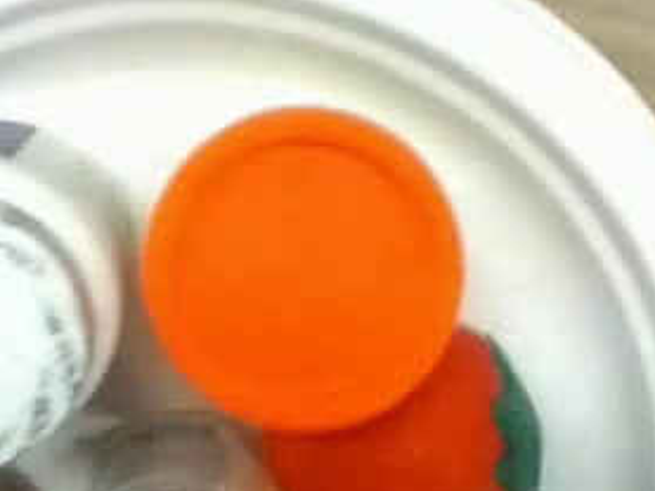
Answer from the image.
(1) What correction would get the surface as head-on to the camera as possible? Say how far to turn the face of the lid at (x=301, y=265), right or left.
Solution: Turn it right by 2 degrees
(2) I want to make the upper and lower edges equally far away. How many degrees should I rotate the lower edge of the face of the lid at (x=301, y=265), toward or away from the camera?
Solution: Turn it toward the camera by 7 degrees
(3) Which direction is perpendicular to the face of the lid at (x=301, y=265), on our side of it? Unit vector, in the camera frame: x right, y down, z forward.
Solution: (-0.02, 0.11, -0.99)
